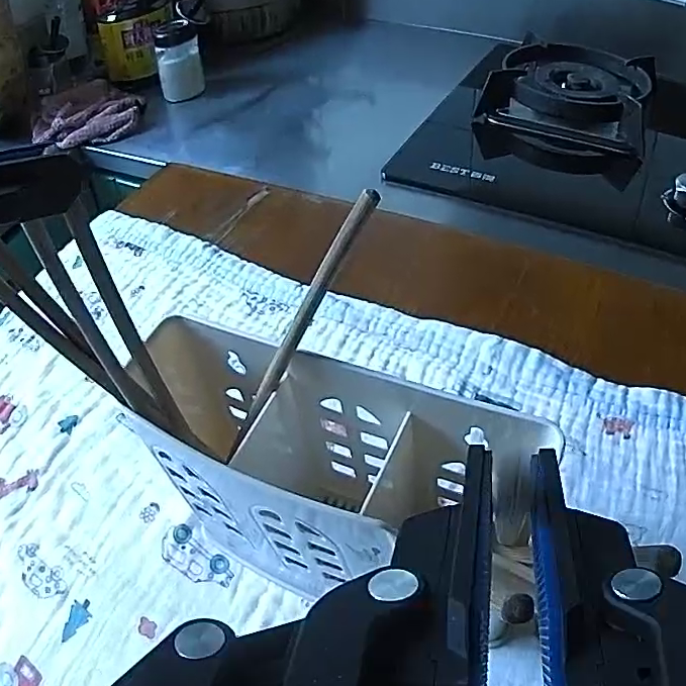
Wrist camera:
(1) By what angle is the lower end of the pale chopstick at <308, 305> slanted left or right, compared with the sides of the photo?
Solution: 28° left
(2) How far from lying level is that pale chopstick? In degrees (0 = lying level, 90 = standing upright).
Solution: 59°
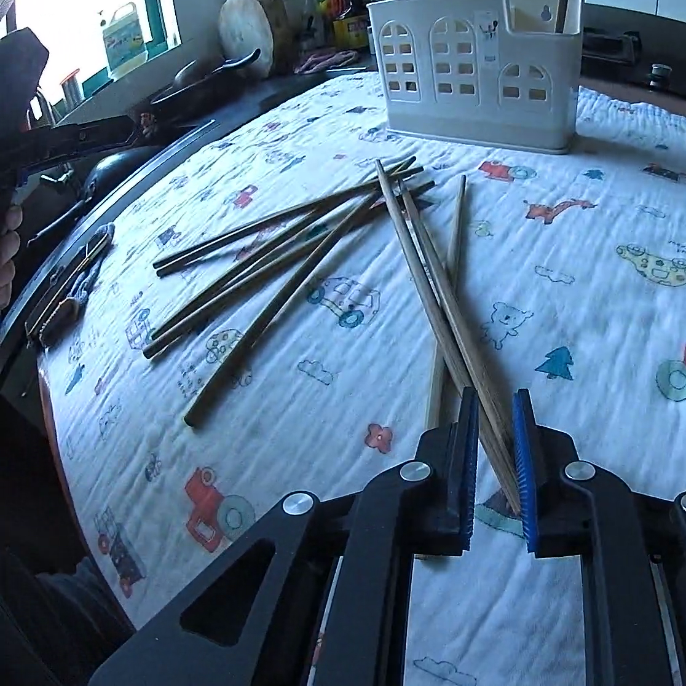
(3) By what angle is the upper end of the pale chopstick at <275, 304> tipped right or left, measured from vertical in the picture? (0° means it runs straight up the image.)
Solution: 39° right
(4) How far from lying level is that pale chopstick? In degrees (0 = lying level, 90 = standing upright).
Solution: 2°
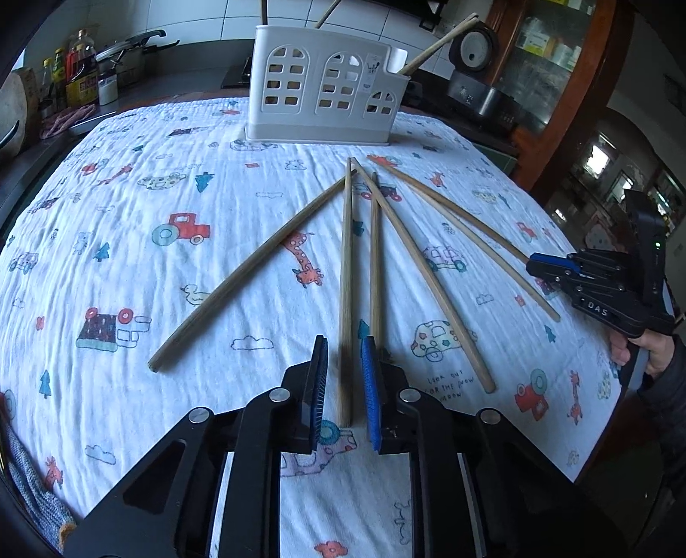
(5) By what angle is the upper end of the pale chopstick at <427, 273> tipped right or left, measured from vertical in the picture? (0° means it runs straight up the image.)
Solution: 31° left
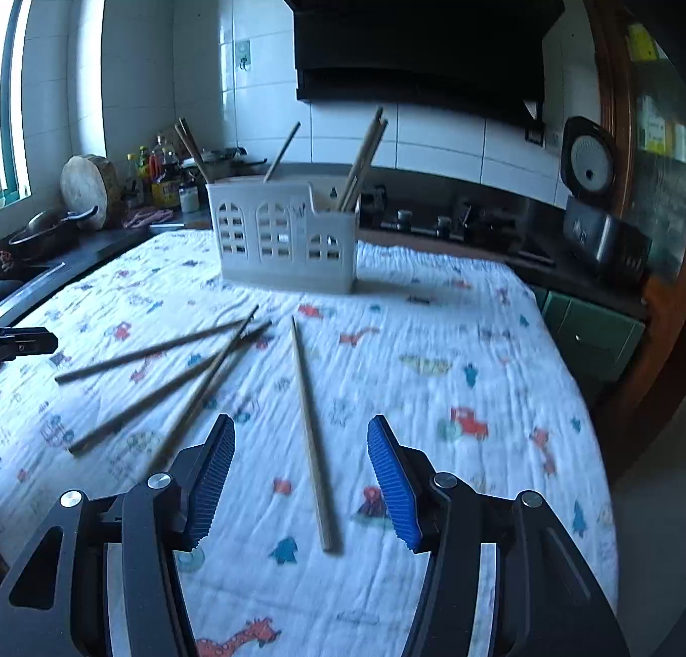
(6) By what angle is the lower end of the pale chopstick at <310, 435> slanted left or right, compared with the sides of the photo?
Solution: 9° right
